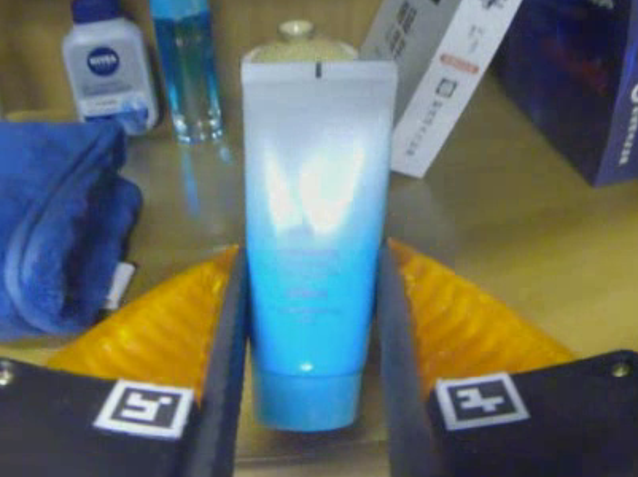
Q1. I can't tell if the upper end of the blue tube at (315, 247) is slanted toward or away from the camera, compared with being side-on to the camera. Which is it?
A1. Toward the camera.

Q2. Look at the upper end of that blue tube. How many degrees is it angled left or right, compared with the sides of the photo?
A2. Right by 2°.

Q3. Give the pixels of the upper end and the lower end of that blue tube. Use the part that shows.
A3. (322, 60) and (308, 429)

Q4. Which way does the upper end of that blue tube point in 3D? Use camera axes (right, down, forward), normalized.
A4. [0.03, -0.97, -0.23]

